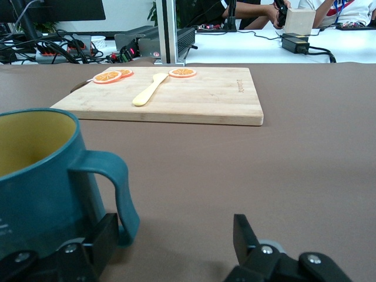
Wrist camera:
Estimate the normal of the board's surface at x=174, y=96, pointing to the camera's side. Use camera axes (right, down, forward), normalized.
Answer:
x=-0.03, y=-0.83, z=-0.56
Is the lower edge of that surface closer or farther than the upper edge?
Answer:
closer
